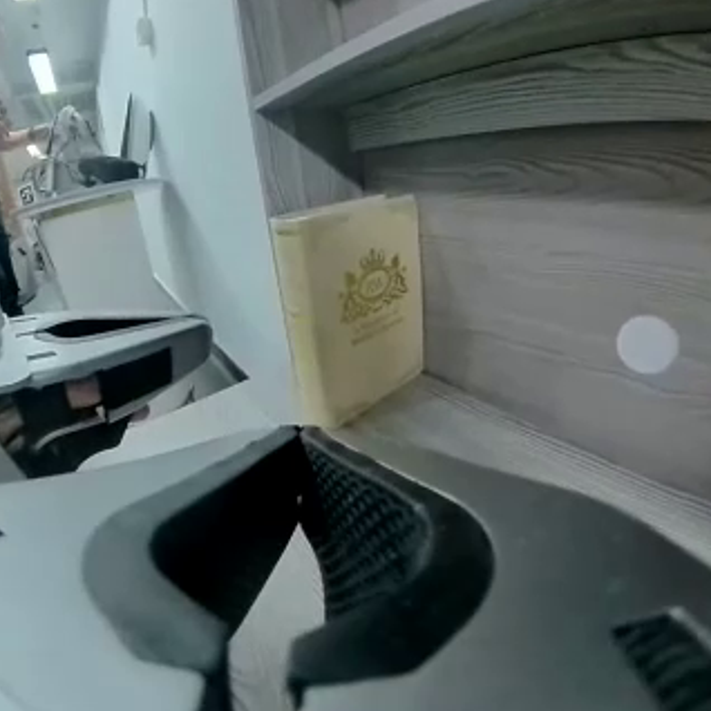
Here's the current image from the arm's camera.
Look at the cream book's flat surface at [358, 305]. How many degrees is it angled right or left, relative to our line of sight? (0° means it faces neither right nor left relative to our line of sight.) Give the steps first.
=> Normal (right, down, forward): [0.66, 0.35, -0.67]
Result: 43° right.
